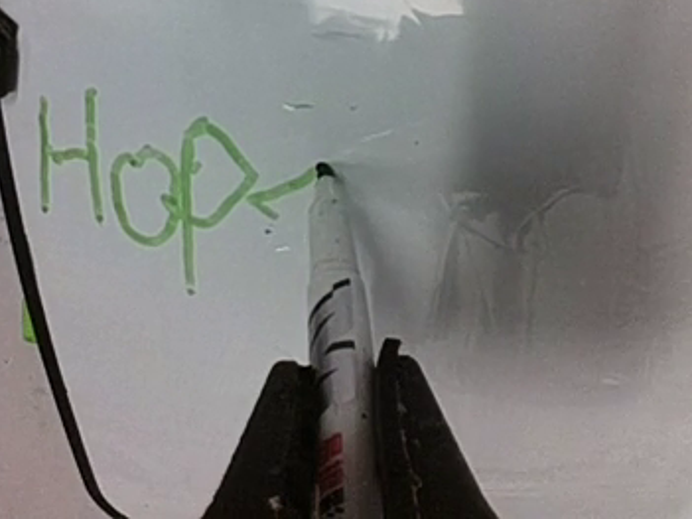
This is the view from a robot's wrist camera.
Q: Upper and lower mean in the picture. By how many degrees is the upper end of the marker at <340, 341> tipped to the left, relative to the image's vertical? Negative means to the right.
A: 5
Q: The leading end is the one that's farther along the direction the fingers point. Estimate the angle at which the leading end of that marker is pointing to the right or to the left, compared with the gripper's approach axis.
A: to the left by 3°
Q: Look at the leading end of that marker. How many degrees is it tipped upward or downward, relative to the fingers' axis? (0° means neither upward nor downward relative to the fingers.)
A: downward by 11°
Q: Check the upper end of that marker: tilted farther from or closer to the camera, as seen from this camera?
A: farther from the camera
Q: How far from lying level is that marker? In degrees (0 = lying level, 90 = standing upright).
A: 33°
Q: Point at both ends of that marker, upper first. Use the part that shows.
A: <325, 164> and <357, 518>
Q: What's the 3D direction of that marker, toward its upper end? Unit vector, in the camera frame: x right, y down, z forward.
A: (-0.06, -0.54, 0.84)
